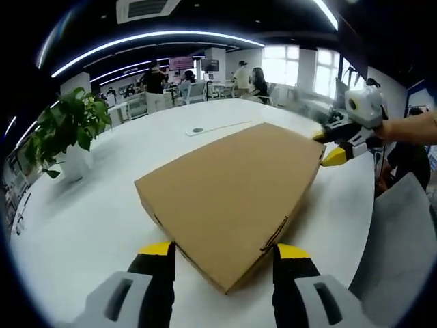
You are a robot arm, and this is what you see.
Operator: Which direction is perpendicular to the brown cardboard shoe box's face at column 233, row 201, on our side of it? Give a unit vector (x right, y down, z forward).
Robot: x=-0.01, y=-0.82, z=-0.58
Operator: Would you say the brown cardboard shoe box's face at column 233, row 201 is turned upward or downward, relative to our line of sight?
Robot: Upward
